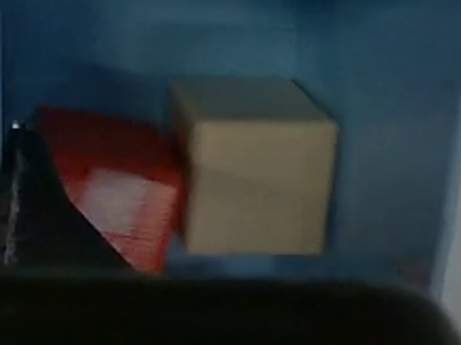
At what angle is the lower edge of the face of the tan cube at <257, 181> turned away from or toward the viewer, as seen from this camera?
Away from the viewer by 17 degrees
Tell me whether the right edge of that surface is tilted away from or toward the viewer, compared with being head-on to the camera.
Away from the viewer
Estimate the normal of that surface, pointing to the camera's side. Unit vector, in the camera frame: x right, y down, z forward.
[0.21, 0.27, -0.94]
